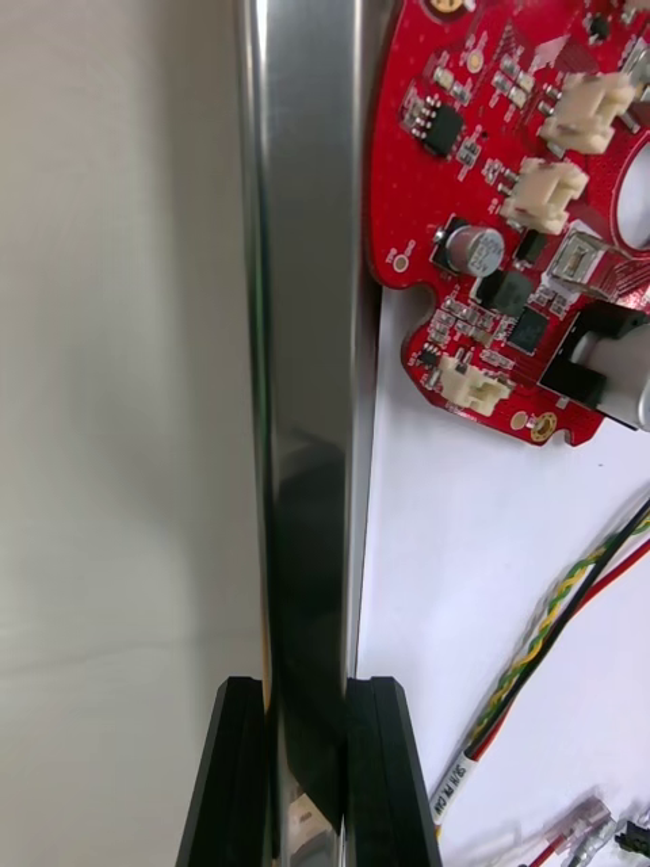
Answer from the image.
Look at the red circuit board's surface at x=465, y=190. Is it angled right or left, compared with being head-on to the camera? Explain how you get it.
Normal (right, down, forward): [0.27, 0.37, -0.89]
Result: right
